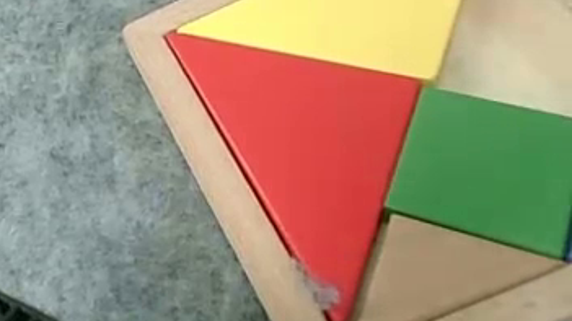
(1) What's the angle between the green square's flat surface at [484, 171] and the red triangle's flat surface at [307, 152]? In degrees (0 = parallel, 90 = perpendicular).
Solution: 1°.
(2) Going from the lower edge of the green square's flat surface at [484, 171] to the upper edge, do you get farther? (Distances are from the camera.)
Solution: Yes.
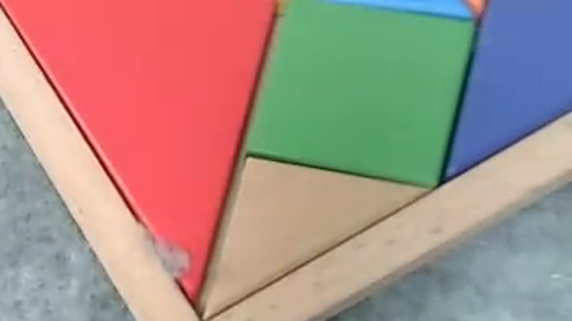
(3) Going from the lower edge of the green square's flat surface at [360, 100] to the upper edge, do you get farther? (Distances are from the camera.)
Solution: Yes.
